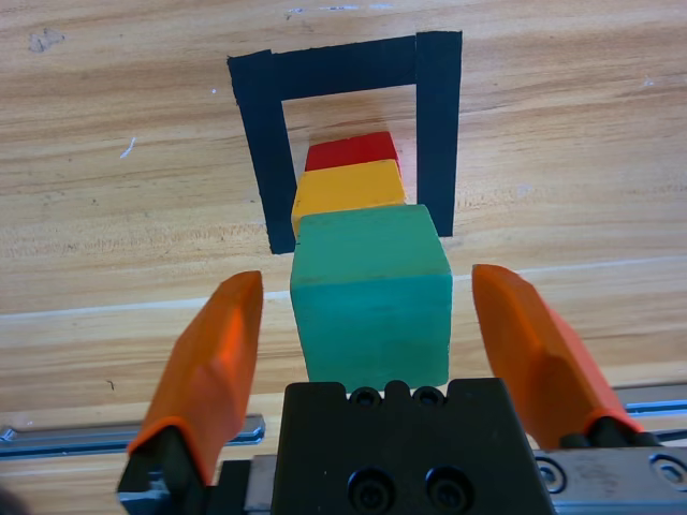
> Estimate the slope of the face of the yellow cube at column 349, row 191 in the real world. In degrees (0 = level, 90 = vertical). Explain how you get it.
Normal (right, down, forward): [-0.14, -0.81, -0.56]
Up: [0.01, 0.54, -0.84]
Result: 88°
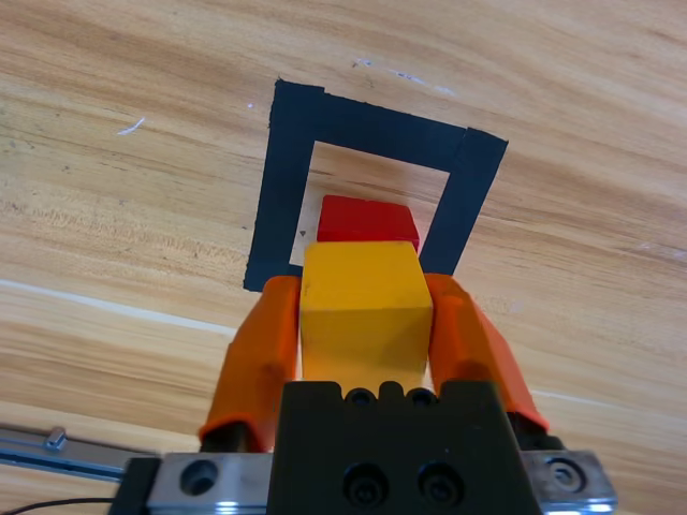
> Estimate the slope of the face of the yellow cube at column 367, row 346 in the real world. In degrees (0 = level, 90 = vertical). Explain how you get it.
Normal (right, down, forward): [0.02, 0.50, -0.87]
Up: [-0.01, 0.44, -0.90]
Result: 4°
